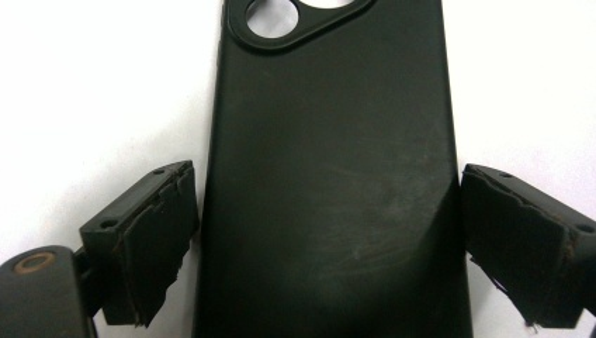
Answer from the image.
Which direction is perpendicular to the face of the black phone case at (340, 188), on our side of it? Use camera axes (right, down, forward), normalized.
x=-0.03, y=-0.20, z=-0.98
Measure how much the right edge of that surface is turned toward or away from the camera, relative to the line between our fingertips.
1 degree toward
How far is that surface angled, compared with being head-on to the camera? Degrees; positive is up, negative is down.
8
